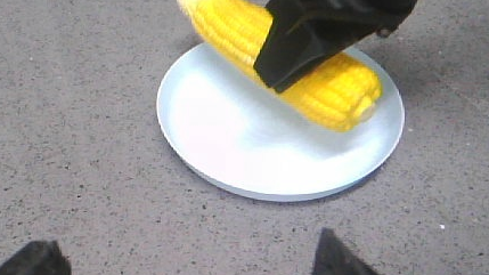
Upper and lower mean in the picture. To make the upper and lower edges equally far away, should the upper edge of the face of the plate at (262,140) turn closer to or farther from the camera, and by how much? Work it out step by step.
Normal (right, down, forward): [0.06, -0.70, -0.71]
Result: Turn it 44 deg closer to the camera
